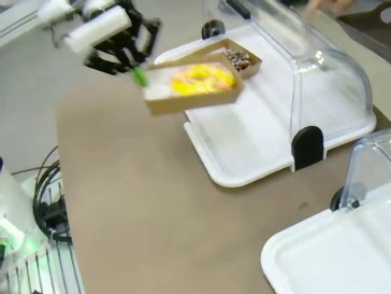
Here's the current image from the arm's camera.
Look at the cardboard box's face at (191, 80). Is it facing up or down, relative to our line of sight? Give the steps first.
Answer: Normal (right, down, forward): x=-0.15, y=-0.74, z=-0.65
Result: Up
